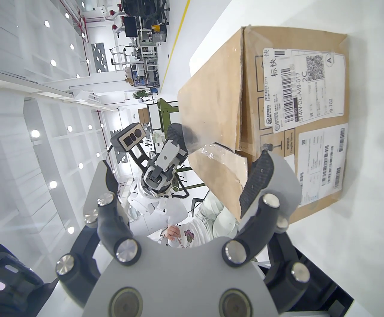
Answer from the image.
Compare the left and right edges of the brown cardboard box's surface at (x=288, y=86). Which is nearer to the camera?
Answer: The left edge.
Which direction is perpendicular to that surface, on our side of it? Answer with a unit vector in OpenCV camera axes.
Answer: [0.25, 0.26, -0.93]
